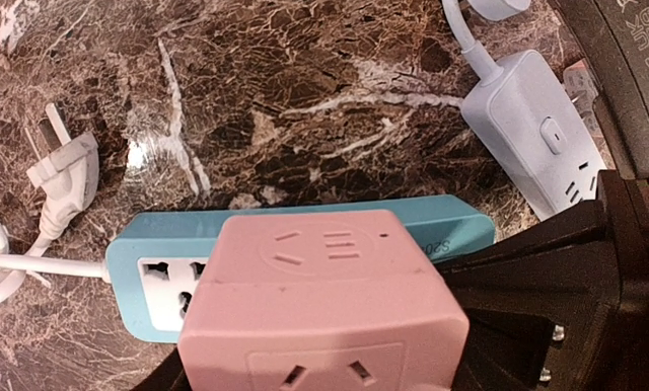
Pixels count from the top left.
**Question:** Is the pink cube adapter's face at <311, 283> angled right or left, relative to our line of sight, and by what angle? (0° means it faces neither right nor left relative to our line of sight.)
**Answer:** 1 degree left.

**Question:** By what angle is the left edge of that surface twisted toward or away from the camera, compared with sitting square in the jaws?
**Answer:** 1 degree toward.

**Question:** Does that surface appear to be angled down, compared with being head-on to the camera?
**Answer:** No.

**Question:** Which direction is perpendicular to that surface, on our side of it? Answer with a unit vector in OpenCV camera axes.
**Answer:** [0.00, -0.94, -0.34]

